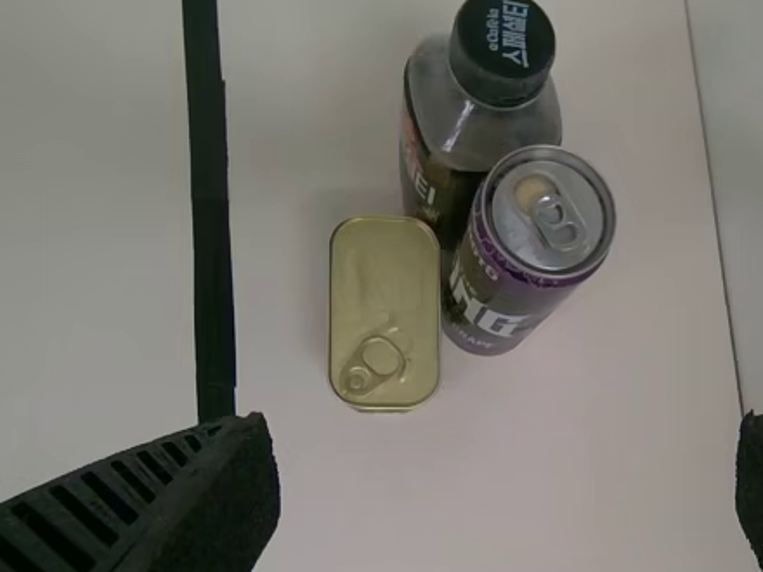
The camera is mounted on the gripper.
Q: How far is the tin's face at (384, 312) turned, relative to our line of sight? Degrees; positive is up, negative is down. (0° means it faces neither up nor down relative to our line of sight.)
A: 12
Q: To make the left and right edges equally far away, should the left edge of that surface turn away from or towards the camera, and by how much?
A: 0 degrees
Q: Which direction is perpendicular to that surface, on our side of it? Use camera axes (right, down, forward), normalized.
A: x=0.00, y=-0.25, z=-0.97
